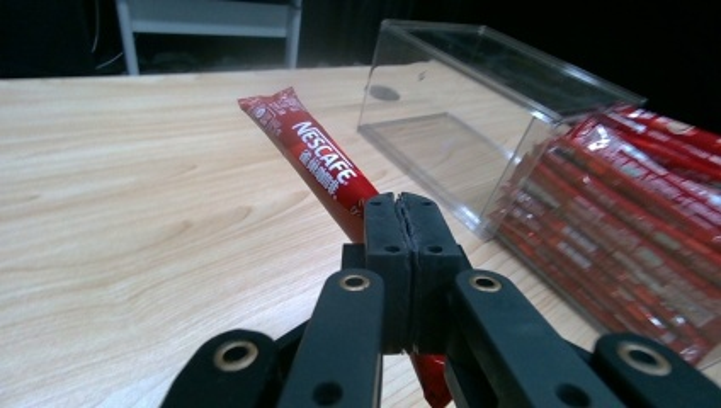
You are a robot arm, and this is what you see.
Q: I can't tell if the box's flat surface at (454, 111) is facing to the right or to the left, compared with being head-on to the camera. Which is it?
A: left
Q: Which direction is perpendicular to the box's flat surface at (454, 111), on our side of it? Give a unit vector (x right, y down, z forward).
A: x=-0.79, y=0.25, z=-0.56
